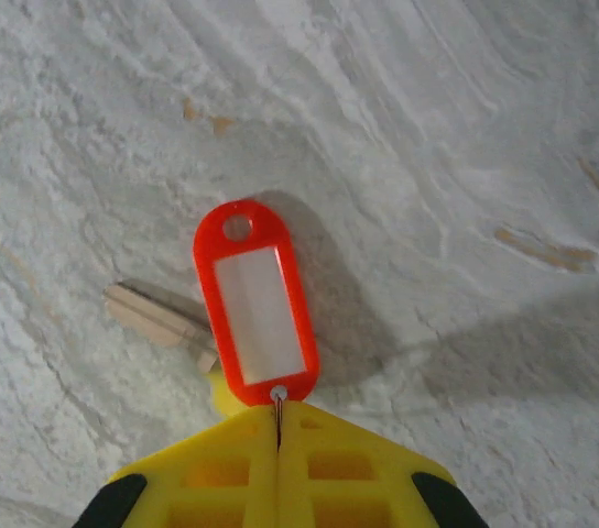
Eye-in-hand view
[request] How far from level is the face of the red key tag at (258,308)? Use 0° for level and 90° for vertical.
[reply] 5 degrees
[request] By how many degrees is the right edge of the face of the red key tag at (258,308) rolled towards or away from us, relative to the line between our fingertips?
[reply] 0 degrees
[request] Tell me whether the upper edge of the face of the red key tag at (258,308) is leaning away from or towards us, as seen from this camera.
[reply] towards
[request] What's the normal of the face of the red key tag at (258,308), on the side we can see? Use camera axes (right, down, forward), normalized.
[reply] x=0.07, y=0.13, z=-0.99
